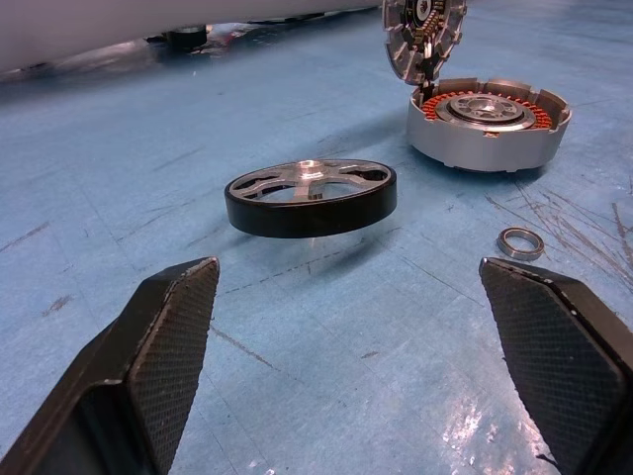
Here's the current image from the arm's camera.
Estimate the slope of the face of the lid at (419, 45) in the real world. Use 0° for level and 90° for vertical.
83°.
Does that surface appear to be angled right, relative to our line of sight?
Yep.
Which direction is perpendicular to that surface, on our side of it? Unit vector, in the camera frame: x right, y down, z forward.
(0.22, 0.52, -0.82)
